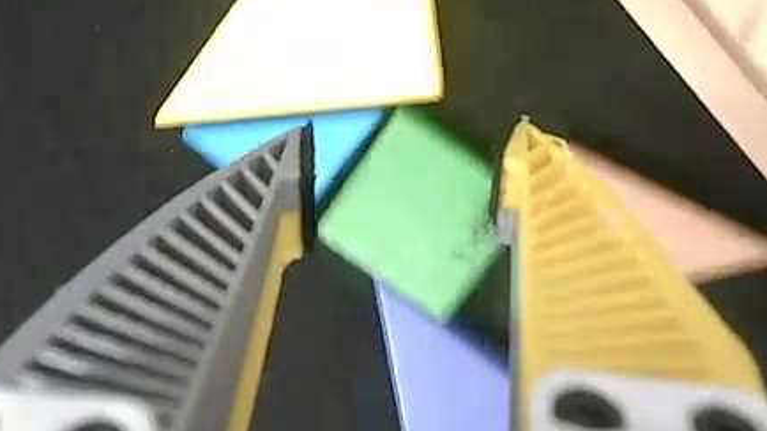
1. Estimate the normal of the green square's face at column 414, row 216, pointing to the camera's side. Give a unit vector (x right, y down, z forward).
[-0.13, 0.38, -0.92]
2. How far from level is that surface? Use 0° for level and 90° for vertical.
2°.
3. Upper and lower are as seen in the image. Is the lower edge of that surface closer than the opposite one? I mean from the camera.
No.
